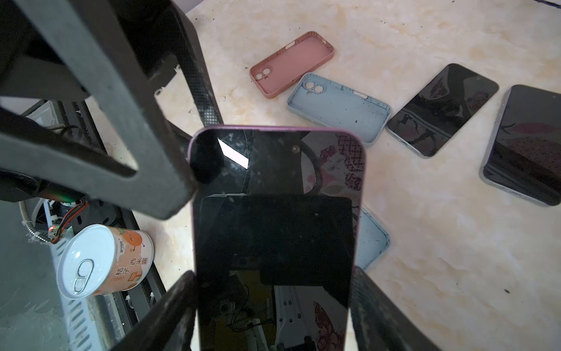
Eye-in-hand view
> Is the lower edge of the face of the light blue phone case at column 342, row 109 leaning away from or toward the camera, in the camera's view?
toward
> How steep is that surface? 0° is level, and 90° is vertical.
1 degree
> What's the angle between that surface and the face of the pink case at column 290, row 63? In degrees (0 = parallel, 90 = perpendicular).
1 degree
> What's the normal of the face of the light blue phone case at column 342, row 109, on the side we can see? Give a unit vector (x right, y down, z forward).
(-0.15, -0.34, -0.93)
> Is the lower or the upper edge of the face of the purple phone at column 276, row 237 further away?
lower
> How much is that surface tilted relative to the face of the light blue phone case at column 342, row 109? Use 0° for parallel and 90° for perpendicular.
34 degrees
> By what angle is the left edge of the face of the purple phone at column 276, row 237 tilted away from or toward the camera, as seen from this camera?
0 degrees
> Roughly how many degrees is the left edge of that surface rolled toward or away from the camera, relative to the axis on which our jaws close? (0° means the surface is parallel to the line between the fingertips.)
1 degree away
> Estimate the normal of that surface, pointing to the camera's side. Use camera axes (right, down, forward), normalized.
(0.03, 0.22, -0.98)
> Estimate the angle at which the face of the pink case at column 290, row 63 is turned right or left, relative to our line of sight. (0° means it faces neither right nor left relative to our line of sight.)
10 degrees left
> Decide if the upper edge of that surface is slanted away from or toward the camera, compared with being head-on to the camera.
away
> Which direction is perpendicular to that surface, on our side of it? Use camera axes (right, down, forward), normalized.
(-0.15, -0.34, -0.93)
